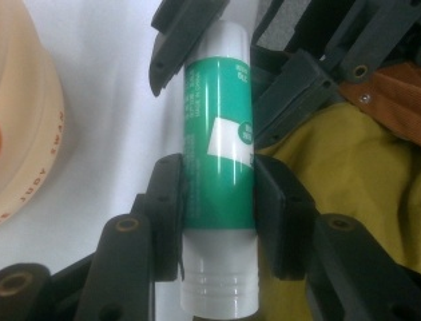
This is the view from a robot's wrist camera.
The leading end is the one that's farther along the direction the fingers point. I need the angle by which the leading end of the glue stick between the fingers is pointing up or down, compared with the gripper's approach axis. Up by 64 degrees
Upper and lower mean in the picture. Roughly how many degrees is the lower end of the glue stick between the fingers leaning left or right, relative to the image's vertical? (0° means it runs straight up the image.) Right by 1 degree
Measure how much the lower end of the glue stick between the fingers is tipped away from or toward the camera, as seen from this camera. Toward the camera by 9 degrees
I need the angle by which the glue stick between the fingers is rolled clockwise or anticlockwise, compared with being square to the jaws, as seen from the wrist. 0 degrees
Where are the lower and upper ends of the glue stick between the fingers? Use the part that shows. (222, 319) and (217, 20)
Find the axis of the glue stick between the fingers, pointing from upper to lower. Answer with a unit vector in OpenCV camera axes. x=0.01, y=0.99, z=-0.16
